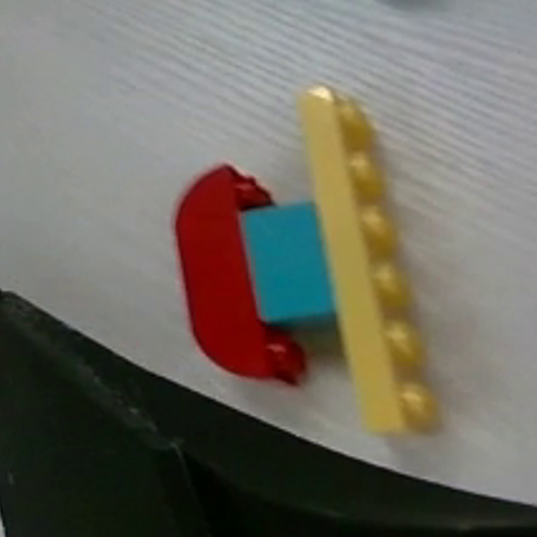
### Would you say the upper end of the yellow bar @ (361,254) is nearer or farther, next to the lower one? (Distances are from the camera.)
farther

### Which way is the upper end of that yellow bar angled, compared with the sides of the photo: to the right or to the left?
left

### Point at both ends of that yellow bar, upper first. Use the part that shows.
(322,86) and (402,431)

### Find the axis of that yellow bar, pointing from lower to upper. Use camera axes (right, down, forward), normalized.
x=-0.15, y=-0.97, z=0.19

